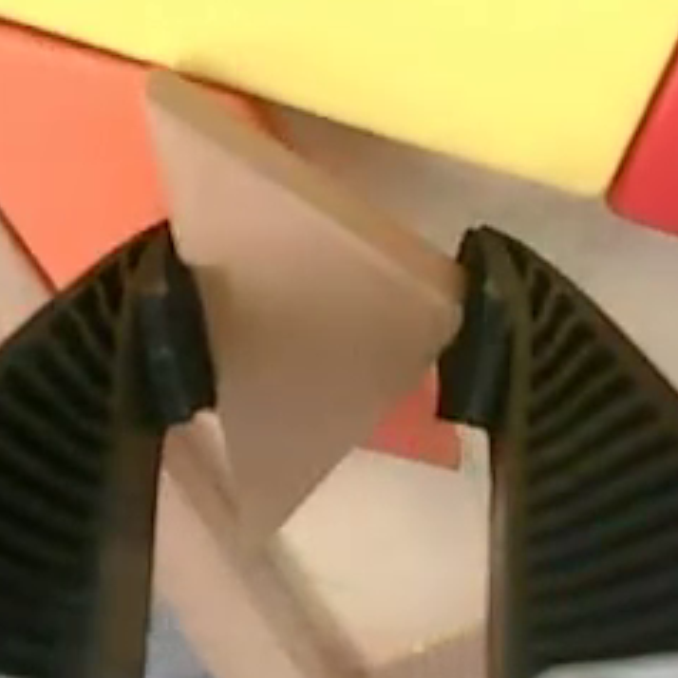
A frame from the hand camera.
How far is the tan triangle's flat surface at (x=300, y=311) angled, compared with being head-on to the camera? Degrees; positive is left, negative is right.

12

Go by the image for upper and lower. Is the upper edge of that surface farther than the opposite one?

No.

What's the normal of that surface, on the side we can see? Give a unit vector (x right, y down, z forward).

(-0.15, 0.59, -0.79)

